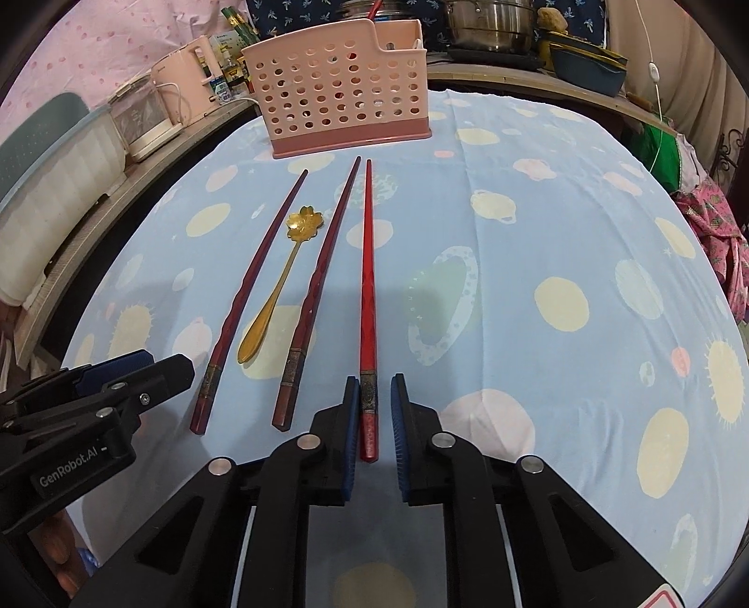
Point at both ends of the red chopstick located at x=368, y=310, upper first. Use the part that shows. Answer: x=368, y=159 and x=369, y=462
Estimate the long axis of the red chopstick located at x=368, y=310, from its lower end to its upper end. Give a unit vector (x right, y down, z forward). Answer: [-0.02, -0.81, 0.59]
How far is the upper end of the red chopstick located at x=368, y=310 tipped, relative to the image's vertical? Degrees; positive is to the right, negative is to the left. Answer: 0
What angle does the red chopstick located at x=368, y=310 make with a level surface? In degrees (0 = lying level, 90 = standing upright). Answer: 0°
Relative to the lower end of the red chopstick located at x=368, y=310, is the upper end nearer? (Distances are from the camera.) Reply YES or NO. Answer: NO
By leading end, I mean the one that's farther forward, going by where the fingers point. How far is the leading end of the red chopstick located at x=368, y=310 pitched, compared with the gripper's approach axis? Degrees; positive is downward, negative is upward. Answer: -41
